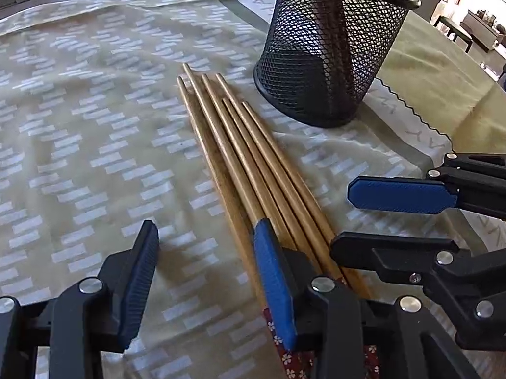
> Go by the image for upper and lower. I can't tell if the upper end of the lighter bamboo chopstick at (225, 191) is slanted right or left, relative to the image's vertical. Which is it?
left
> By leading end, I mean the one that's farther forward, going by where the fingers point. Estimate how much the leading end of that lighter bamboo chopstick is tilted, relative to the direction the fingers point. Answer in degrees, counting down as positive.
-39
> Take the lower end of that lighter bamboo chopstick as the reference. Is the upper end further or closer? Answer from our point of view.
further
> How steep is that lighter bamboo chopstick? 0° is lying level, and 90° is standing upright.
0 deg
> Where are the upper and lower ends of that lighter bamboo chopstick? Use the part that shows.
(181, 75) and (267, 307)
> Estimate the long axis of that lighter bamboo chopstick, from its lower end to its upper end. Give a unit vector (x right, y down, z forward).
x=-0.36, y=-0.84, z=0.41
